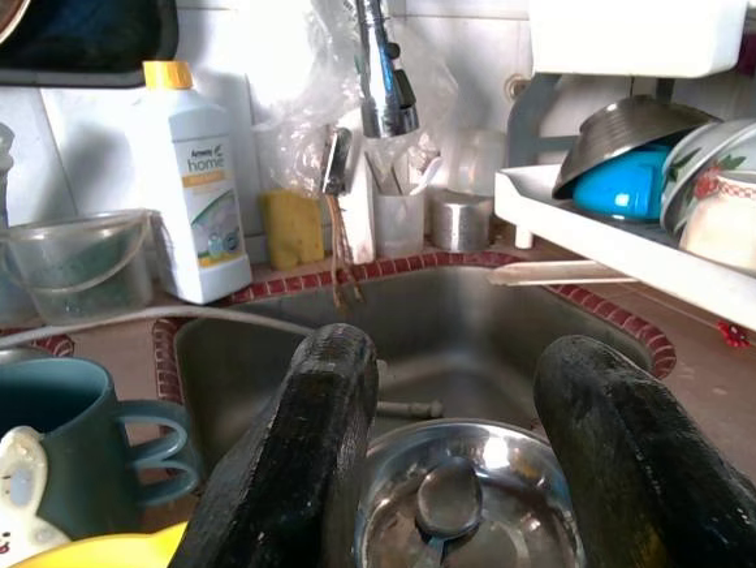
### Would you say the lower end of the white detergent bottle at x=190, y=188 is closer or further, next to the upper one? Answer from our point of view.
further

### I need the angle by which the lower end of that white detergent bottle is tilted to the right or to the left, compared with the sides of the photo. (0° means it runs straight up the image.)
10° right

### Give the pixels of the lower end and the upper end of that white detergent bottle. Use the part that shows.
x=210, y=301 and x=168, y=61

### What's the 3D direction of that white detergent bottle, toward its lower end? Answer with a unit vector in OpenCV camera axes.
[0.04, 0.94, 0.34]

